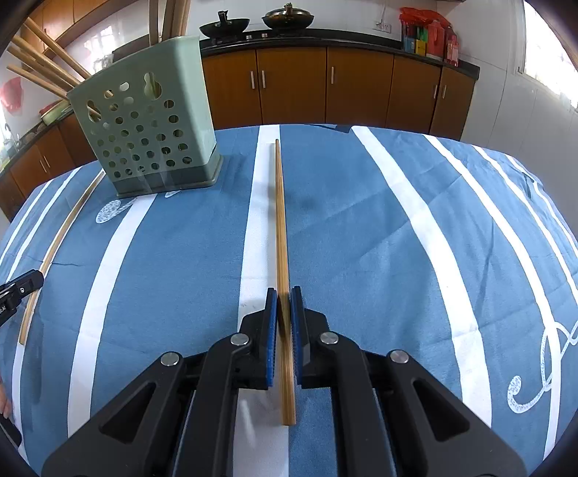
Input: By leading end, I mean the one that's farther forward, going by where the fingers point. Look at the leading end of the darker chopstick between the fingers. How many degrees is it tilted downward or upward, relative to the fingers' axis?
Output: 34 degrees up
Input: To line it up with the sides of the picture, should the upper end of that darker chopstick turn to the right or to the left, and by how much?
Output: turn it 2 degrees right
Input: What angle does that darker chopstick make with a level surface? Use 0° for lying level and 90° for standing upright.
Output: 1 degree
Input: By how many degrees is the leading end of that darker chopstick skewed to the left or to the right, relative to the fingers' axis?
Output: 2 degrees left
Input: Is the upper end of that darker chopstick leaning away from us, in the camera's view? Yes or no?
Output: yes
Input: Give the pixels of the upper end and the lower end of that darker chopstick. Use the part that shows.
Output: (278, 139) and (288, 425)
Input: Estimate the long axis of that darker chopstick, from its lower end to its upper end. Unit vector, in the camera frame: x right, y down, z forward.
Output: x=-0.05, y=-0.75, z=0.65
